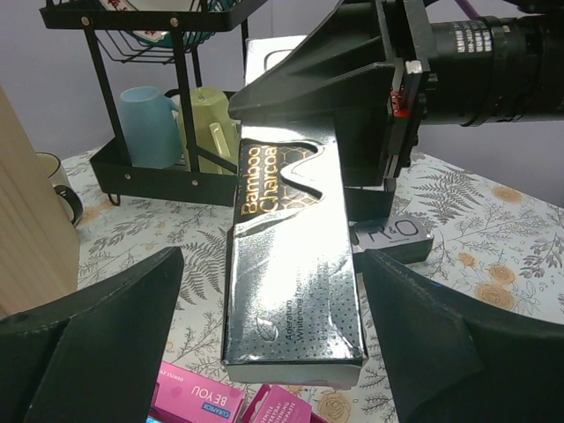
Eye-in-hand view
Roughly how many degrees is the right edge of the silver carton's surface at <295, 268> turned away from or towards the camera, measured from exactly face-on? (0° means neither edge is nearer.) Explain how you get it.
Normal (right, down, forward): [-0.11, -0.56, -0.82]
Result: 5° towards the camera

